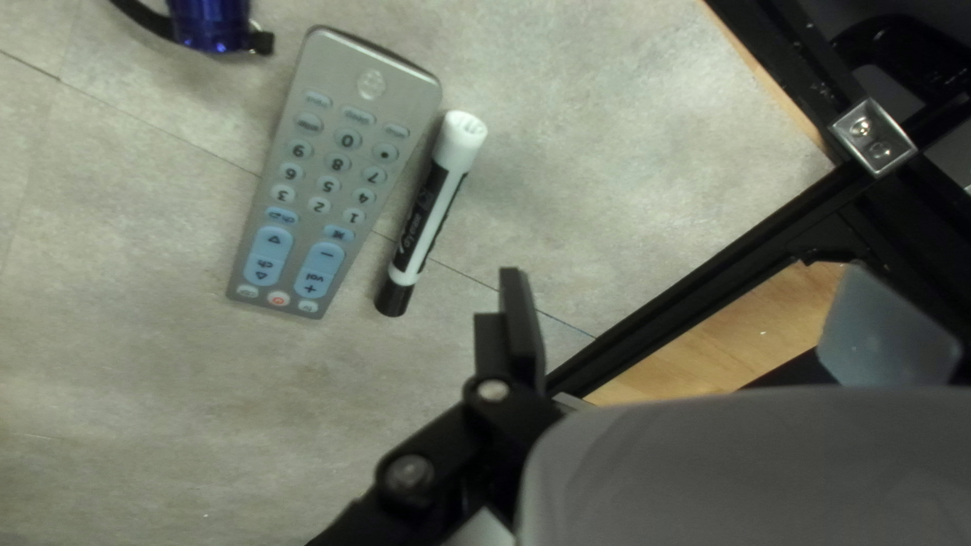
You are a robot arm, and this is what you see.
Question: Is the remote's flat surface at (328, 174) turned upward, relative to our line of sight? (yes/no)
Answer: No.

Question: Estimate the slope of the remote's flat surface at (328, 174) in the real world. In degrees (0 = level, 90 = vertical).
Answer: 4°.

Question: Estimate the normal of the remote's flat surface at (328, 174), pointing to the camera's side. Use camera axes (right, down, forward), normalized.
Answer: x=0.05, y=0.75, z=-0.66

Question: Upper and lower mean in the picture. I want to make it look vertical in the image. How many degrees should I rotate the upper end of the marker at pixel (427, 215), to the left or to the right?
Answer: Turn it to the left by 23°.

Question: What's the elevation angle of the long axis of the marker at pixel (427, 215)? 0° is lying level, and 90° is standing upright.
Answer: 2°.

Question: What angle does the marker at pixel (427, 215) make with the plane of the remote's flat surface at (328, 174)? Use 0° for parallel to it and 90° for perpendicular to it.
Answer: 2°.

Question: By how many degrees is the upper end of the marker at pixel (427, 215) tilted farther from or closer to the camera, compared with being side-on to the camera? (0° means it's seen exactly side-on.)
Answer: Closer to the camera by 40°.

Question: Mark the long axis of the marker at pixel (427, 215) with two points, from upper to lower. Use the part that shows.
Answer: (471, 114) and (384, 314)

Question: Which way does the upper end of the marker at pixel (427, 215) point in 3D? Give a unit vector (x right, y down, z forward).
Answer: x=0.38, y=-0.65, z=-0.66

